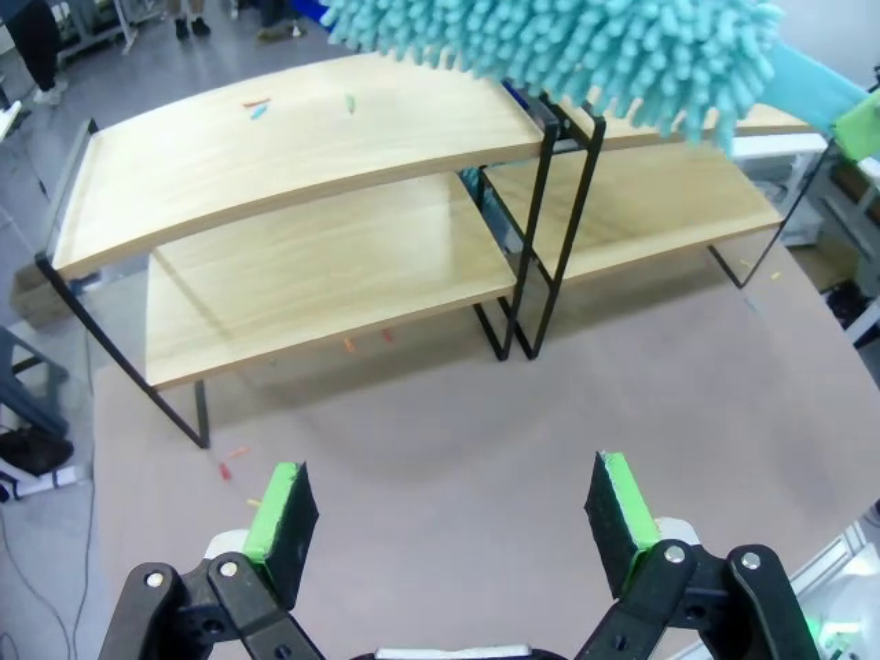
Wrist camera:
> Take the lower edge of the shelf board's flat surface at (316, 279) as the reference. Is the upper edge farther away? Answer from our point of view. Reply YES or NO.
YES
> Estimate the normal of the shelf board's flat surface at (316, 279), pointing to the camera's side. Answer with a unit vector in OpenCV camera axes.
x=0.01, y=-0.54, z=-0.84
